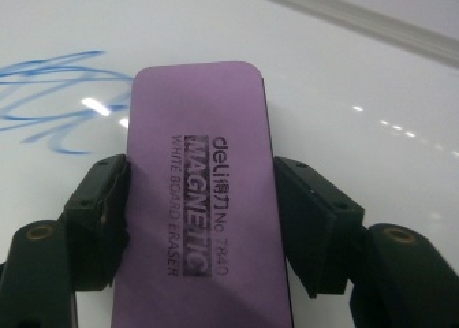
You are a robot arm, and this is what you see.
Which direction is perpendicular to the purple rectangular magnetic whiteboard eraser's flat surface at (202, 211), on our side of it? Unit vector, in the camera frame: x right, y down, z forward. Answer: [0.11, -0.32, -0.94]
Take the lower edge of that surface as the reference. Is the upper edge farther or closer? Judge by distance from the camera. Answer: farther
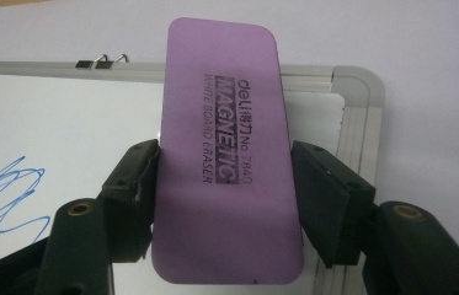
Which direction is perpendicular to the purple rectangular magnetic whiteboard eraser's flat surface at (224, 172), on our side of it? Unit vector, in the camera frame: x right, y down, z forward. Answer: [0.15, -0.36, -0.92]
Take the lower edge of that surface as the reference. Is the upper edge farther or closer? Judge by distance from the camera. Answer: farther
